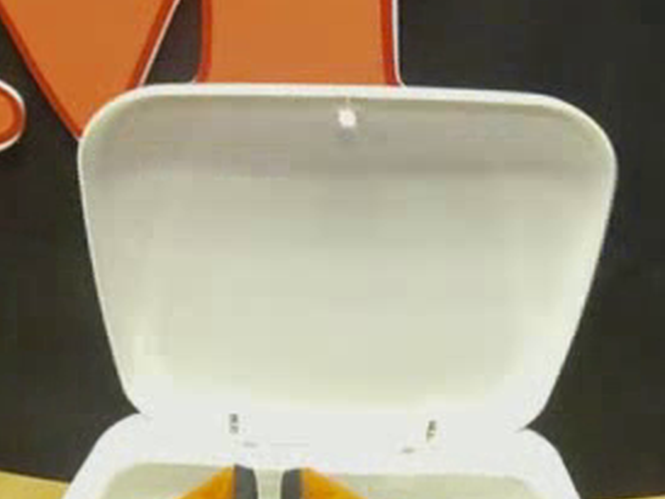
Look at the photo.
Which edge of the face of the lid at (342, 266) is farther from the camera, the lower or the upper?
The lower edge.
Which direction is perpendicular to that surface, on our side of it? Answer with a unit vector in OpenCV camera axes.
(-0.02, 0.52, -0.85)
